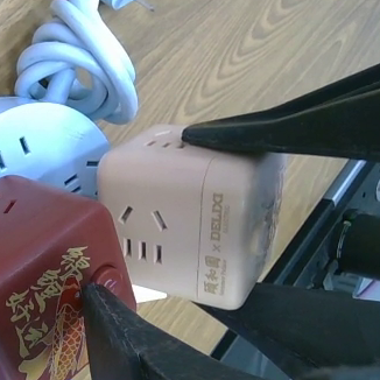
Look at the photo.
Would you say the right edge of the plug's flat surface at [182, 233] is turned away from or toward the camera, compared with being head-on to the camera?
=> Toward.
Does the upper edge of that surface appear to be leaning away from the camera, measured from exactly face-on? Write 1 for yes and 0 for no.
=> 0
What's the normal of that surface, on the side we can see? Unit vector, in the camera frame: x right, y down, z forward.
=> [-0.34, 0.33, -0.88]
